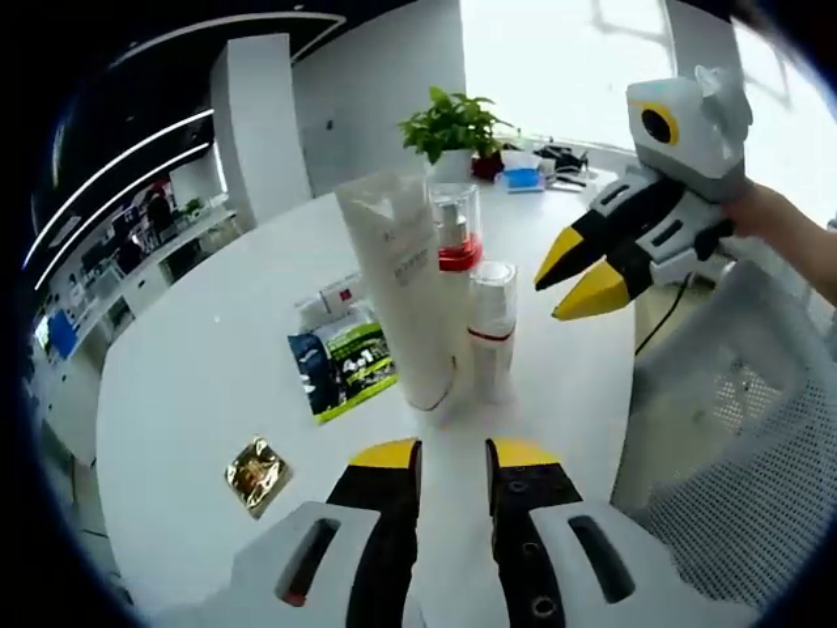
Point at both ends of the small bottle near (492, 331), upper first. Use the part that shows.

(493, 260) and (490, 402)

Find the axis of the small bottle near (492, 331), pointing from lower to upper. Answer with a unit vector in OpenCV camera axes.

x=-0.14, y=-0.83, z=-0.55

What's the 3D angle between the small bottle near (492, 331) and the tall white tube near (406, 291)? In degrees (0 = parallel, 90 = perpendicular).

3 degrees

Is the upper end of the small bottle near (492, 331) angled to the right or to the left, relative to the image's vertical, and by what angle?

1 degree right

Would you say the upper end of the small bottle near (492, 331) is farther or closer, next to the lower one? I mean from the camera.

closer

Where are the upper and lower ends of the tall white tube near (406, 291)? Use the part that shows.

(380, 173) and (436, 408)

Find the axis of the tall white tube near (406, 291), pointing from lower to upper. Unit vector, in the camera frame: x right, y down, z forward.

x=-0.18, y=-0.80, z=-0.58

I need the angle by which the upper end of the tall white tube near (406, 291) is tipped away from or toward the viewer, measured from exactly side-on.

37 degrees toward

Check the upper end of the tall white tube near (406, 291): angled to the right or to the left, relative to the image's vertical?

left

